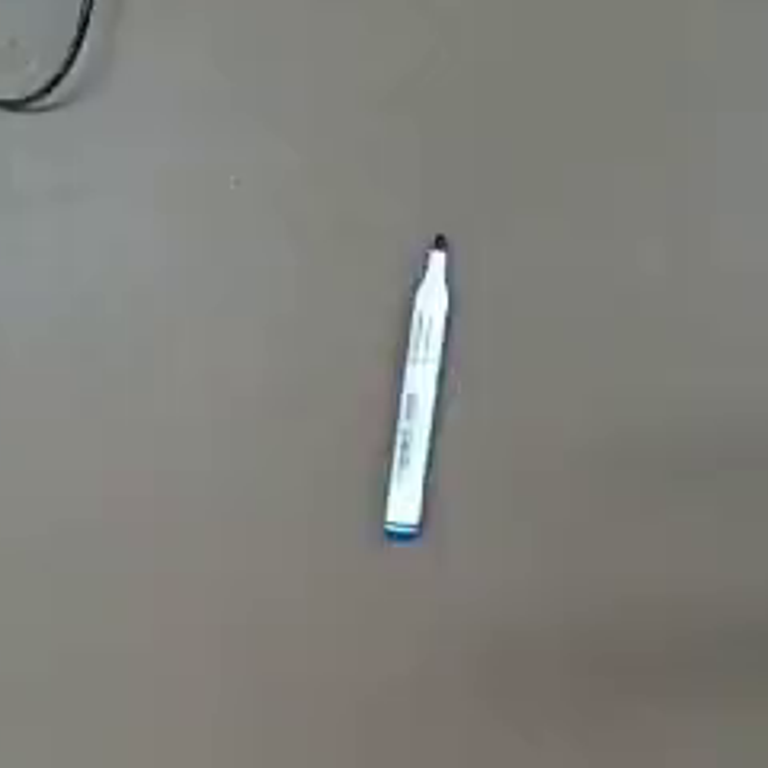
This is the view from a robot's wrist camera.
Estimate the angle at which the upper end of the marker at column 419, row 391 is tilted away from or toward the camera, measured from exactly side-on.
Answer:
1° away.
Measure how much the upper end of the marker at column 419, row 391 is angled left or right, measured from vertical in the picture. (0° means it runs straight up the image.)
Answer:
8° right.
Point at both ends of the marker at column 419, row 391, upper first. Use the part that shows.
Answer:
column 440, row 238 and column 399, row 539
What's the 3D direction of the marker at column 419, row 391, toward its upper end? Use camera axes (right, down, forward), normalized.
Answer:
(0.13, -0.99, 0.01)
